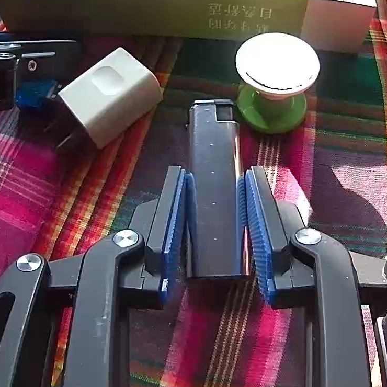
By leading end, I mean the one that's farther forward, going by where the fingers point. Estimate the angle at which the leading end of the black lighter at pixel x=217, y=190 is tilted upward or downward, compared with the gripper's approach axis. 38° upward
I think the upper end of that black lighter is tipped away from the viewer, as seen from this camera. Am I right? yes
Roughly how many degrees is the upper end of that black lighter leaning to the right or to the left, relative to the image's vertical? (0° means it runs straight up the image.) 2° to the left
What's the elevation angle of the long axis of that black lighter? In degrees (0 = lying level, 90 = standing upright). 2°
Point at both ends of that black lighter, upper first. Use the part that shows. x=213, y=99 and x=220, y=279
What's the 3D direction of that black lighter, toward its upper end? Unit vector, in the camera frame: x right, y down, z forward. [0.00, -0.94, 0.34]
